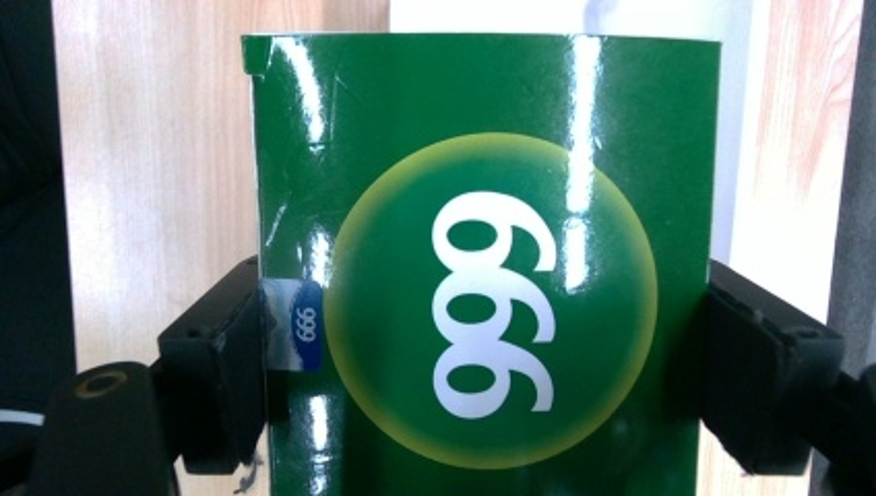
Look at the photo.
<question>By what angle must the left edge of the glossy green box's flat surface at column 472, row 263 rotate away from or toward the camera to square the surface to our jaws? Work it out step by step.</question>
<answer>Normal (right, down, forward): [0.03, 0.12, -0.99]
Line between the fingertips: [1.00, 0.01, 0.01]
Result: Turn it 1 degree away from the camera</answer>
